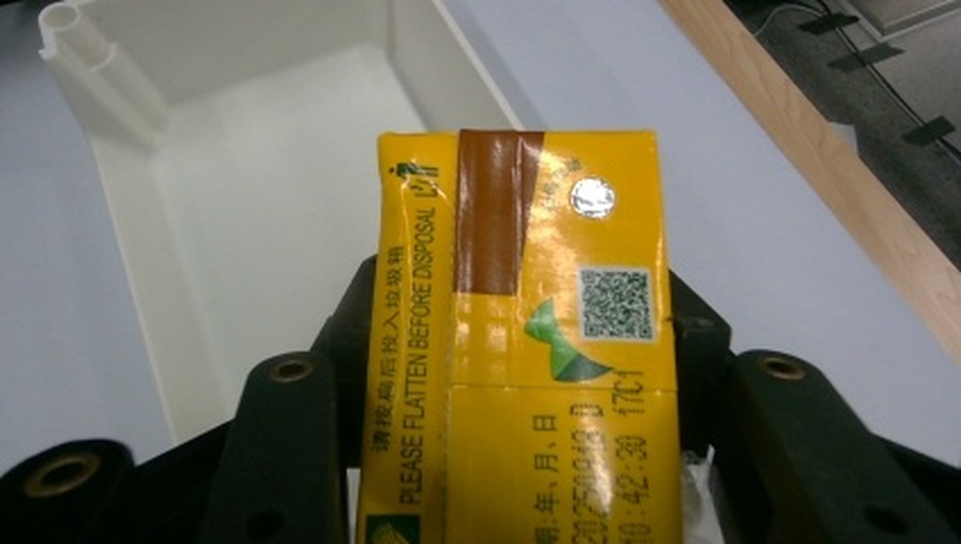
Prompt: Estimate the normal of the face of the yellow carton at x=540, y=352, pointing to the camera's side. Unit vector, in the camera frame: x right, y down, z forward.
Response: [-0.01, -0.24, -0.97]

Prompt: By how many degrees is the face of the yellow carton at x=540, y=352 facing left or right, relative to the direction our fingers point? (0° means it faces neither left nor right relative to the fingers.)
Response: Left by 1°.

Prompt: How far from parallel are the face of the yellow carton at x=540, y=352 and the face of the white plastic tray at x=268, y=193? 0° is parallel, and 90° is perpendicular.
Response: 9°.

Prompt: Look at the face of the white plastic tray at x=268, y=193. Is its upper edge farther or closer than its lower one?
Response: Farther.

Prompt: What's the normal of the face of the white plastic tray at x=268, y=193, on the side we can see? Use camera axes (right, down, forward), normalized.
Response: [0.06, -0.37, -0.93]

